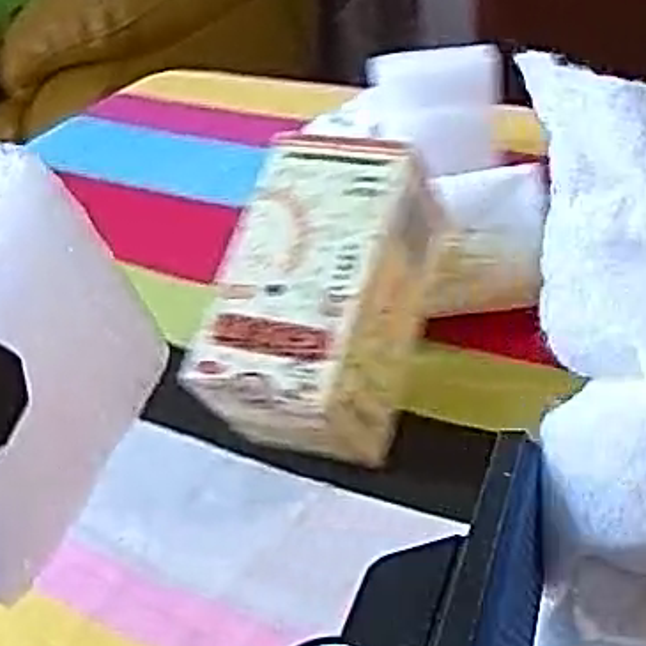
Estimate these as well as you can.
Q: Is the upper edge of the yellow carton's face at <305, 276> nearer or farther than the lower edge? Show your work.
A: Normal (right, down, forward): x=-0.25, y=-0.42, z=-0.87
Result: Farther
